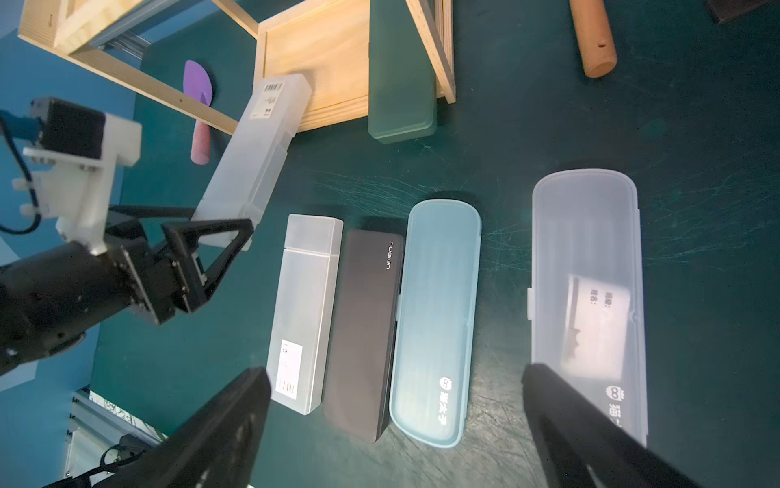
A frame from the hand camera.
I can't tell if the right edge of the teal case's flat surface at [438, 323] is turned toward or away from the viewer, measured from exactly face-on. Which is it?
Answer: Toward
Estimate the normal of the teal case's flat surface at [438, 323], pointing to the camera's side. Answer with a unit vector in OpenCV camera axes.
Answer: x=-0.41, y=-0.11, z=-0.91
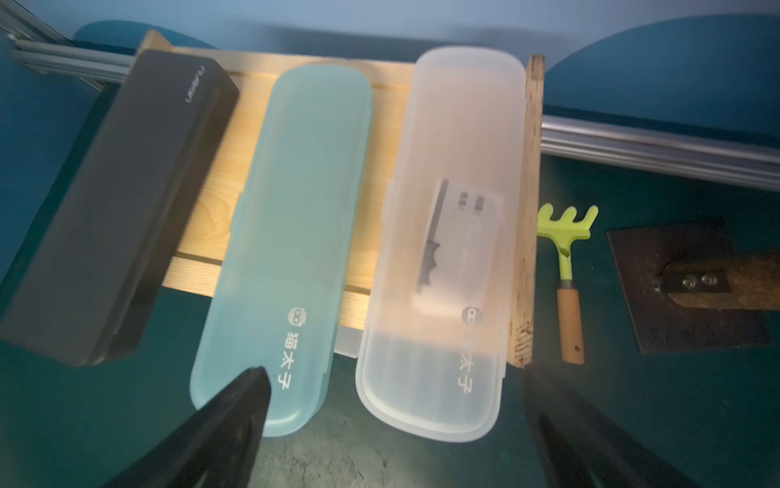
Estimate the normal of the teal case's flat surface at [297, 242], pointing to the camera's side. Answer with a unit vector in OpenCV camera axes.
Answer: x=-0.11, y=-0.25, z=-0.96
